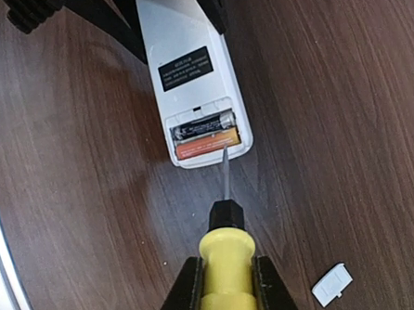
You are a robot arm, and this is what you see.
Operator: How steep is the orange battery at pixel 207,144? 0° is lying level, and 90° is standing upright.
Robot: 36°
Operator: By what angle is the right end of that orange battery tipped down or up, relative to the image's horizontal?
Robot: Up by 17°
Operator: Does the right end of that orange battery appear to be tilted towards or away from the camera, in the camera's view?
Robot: Towards
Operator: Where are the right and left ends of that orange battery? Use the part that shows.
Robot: 238,134 and 176,153
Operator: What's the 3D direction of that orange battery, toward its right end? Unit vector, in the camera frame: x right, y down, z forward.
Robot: (0.88, -0.25, -0.41)
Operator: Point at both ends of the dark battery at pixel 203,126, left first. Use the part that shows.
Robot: 173,135 and 234,117
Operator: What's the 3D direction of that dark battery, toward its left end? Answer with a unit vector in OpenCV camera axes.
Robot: (-0.88, 0.22, 0.41)
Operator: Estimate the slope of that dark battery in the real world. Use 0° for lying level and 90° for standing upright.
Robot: 36°
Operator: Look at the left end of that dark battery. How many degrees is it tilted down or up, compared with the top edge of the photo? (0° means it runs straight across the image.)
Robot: Down by 16°
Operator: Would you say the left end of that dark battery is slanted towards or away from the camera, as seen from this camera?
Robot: Away
